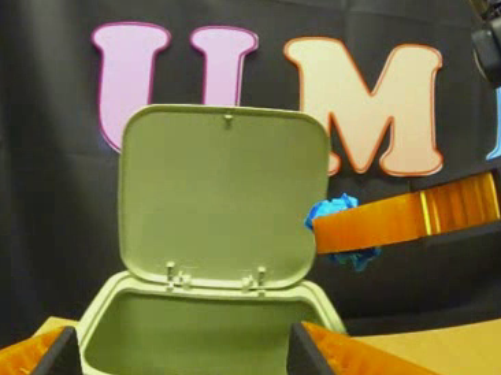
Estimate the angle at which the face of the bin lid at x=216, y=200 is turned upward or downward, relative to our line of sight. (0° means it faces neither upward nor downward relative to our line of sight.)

Downward by 21 degrees

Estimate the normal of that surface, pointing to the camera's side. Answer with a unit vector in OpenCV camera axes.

[0.09, 0.32, -0.94]

